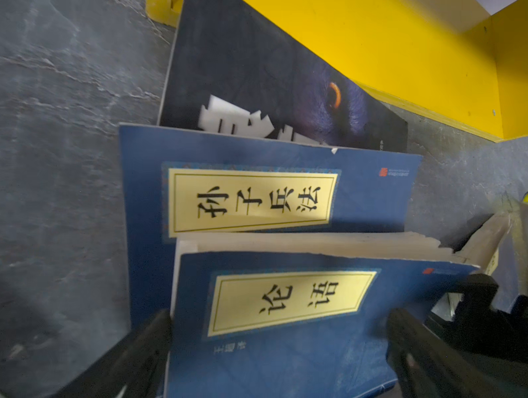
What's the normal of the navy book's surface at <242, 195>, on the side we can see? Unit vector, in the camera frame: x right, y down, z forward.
[0.42, 0.30, -0.86]

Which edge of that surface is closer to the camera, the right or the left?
left

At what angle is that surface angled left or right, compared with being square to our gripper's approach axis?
27 degrees right

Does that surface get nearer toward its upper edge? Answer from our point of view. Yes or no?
yes

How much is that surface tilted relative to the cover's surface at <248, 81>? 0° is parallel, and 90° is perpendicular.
14 degrees

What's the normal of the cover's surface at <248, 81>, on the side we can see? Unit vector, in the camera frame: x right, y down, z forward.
[0.52, 0.08, -0.85]

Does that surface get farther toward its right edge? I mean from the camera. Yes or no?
yes

